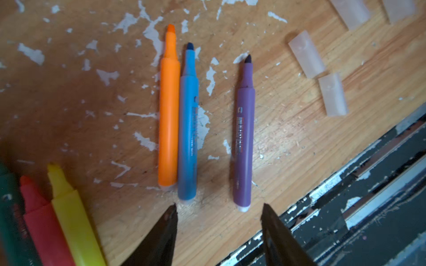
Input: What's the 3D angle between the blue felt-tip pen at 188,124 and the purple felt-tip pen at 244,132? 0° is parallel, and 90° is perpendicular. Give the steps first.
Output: Ends: upper 189,42; lower 186,204
Axis, lower to upper (right, down, forward): (0.03, -1.00, -0.08)
Other ends: upper 248,55; lower 241,211
Other axis, lower to upper: (0.03, -1.00, -0.09)
Result: 1°.
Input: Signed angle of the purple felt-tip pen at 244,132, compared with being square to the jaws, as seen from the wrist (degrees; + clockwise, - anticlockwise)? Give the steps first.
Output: Ends: upper 248,55; lower 241,211
Axis, lower to upper (right, down, forward): (0.03, -1.00, -0.09)
Fingers: (0.01, -0.48, 0.88)
Result: 2
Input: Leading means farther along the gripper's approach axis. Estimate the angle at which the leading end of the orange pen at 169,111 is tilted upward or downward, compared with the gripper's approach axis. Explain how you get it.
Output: Ends: upper 171,24; lower 167,190
Axis, lower to upper (right, down, forward): (0.04, -1.00, -0.08)
Fingers: (0.01, -0.48, 0.88)
Result: Upward by 66°.
